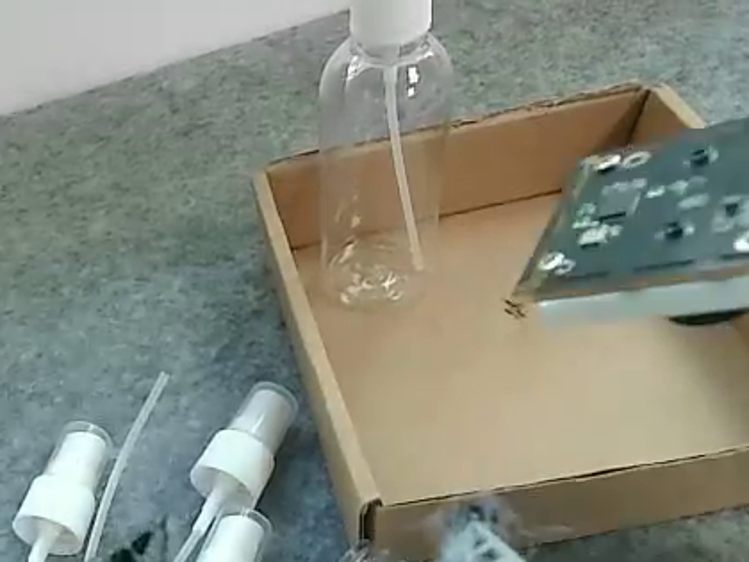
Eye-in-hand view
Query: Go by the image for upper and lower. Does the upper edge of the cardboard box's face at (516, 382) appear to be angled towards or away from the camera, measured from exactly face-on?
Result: Away.
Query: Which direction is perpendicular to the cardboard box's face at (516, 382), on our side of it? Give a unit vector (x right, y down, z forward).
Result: [0.02, -0.73, -0.69]
